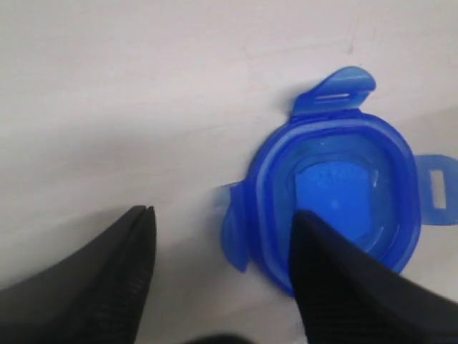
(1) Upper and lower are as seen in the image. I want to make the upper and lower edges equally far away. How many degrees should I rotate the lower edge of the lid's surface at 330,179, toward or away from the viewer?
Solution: Turn it 5° toward the viewer.
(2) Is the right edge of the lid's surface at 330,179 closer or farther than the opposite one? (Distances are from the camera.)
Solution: Farther.
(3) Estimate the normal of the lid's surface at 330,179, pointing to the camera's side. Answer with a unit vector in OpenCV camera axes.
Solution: (0.27, 0.06, -0.96)
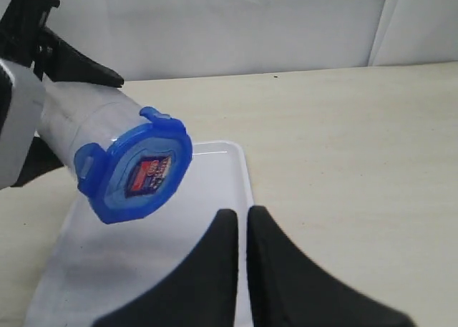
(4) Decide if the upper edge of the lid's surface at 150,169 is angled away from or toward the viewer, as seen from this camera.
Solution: Toward the viewer.
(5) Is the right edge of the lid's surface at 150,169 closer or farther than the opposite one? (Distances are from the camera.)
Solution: Farther.
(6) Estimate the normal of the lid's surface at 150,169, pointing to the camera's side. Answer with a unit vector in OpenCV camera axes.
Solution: (0.62, 0.55, -0.56)
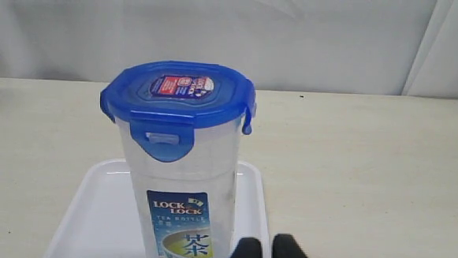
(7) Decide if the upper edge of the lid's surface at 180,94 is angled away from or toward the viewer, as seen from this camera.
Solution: Away from the viewer.
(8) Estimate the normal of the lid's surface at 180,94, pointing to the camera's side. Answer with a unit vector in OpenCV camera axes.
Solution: (0.03, -0.88, -0.47)
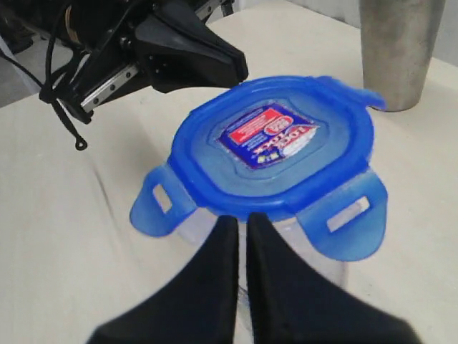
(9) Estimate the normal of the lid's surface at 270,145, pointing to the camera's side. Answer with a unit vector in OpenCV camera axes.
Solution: (-0.16, -0.68, -0.72)
